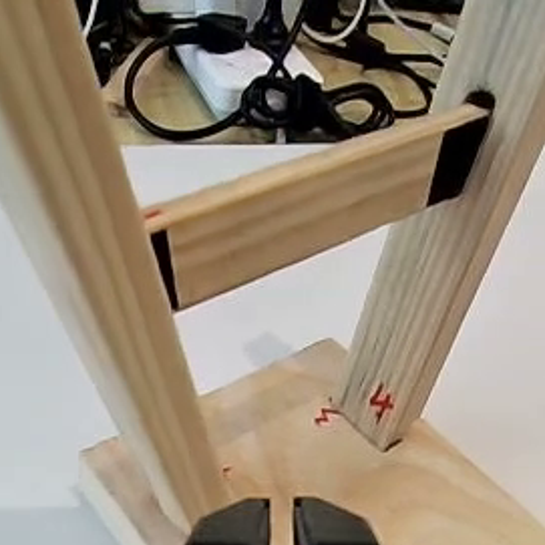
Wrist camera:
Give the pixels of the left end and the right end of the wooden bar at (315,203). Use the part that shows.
(156,265) and (491,134)
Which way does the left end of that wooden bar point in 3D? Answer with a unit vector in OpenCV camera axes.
[-0.76, 0.31, -0.56]
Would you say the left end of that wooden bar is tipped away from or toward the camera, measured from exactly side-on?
toward
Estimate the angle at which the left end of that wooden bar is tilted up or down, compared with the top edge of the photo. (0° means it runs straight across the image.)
down by 21°
